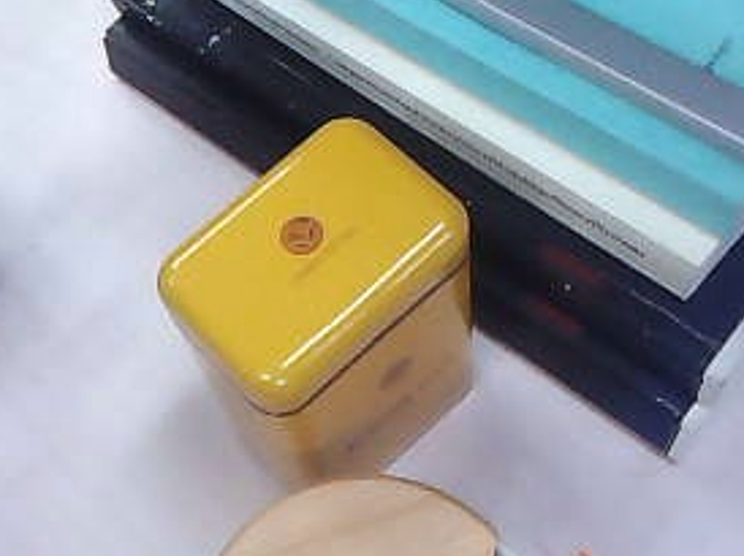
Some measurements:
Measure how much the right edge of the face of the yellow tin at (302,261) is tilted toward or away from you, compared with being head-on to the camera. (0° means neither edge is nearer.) 8 degrees toward
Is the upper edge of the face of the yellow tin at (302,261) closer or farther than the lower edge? farther
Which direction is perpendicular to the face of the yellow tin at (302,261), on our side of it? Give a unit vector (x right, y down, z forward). (-0.08, -0.40, -0.91)
